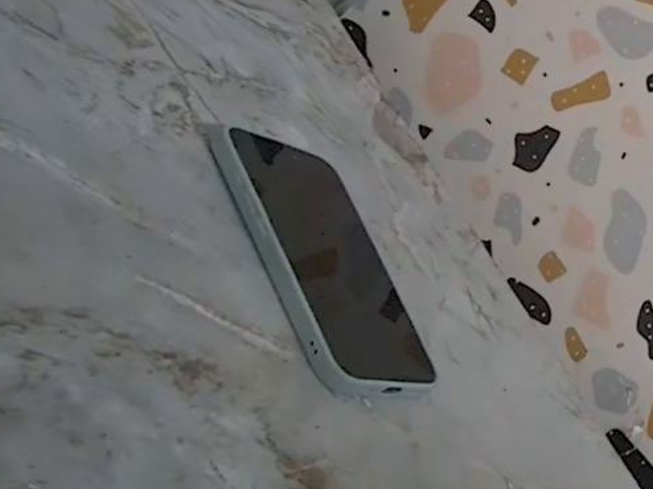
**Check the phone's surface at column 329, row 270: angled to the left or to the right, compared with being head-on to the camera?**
Right.

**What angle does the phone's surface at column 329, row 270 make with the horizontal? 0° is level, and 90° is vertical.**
1 degree.

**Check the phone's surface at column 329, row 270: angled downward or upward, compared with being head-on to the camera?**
Up.

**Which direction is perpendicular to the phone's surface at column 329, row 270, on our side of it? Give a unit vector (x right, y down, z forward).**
[0.65, -0.60, -0.47]

